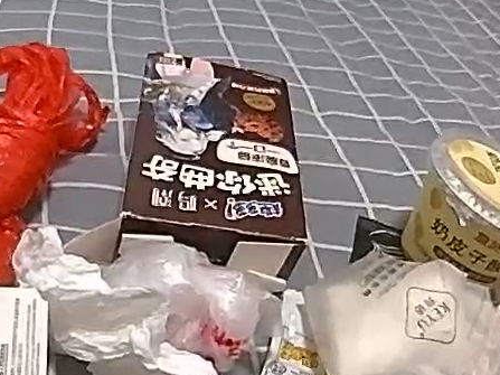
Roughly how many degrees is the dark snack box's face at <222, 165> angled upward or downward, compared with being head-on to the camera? 50 deg up.
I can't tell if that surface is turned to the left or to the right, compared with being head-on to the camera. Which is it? Right.
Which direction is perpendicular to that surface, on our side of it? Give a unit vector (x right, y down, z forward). [0.21, -0.73, -0.65]
